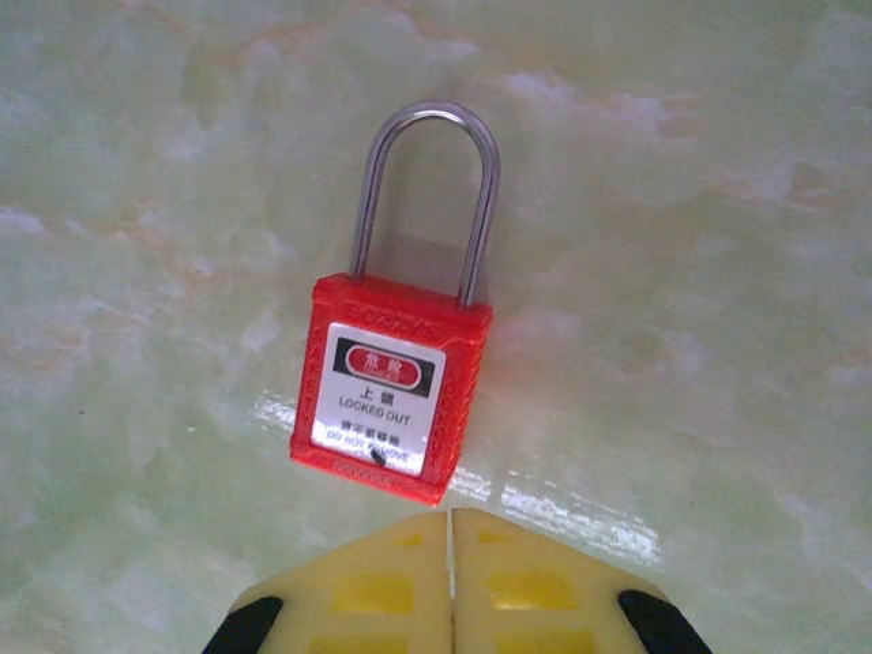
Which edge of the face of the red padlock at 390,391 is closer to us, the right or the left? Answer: the right edge
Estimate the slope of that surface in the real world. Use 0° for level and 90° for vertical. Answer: 1°
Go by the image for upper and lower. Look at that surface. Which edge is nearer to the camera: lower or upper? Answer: the upper edge
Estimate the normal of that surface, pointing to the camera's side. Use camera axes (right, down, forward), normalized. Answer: x=-0.22, y=0.20, z=-0.95
